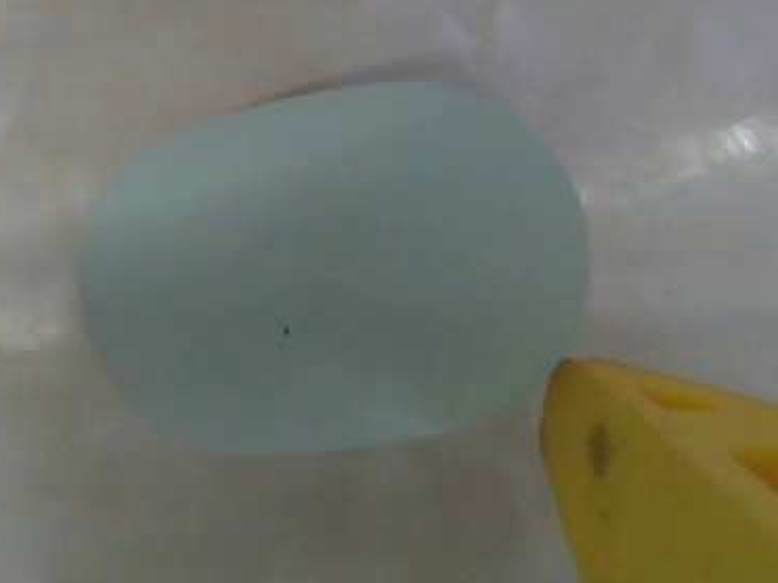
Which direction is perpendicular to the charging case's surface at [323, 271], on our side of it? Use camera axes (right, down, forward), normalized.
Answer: x=-0.05, y=0.19, z=-0.98
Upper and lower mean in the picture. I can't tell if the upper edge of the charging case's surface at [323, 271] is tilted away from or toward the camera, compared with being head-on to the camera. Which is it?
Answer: Toward.
